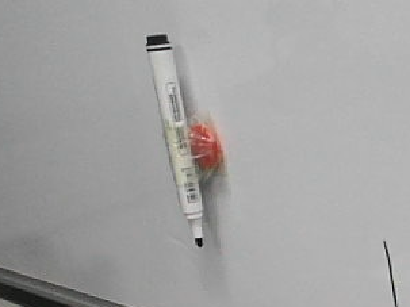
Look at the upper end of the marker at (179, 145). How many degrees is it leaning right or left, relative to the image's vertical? Left by 12 deg
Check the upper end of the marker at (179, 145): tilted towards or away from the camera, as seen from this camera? Towards
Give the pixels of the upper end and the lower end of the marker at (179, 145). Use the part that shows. (156, 35) and (200, 246)
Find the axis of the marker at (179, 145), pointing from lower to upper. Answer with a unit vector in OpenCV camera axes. x=-0.16, y=-0.97, z=-0.18
